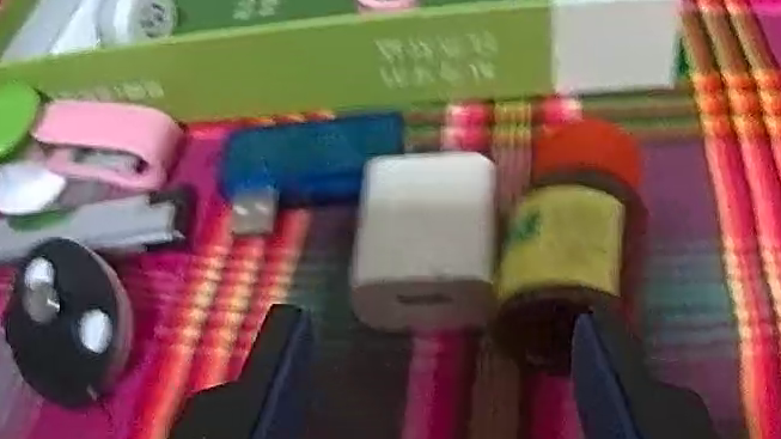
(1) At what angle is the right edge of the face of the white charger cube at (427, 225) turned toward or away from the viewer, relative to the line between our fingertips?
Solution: 9 degrees toward
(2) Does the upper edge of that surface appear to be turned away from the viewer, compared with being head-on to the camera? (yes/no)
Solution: yes
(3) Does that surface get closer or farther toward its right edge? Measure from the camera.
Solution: closer
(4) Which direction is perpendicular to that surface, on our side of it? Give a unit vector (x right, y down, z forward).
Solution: x=-0.19, y=-0.63, z=-0.75
